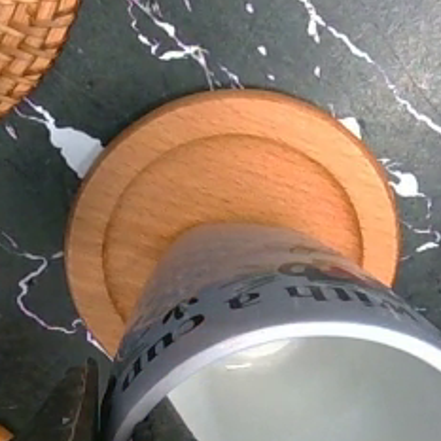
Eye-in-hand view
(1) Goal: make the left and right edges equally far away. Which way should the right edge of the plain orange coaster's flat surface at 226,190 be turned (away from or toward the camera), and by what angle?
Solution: turn it toward the camera by 4°
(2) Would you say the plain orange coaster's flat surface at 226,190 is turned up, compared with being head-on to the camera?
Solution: no
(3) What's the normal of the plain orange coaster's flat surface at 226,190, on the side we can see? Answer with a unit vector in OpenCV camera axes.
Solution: x=0.06, y=0.36, z=-0.93
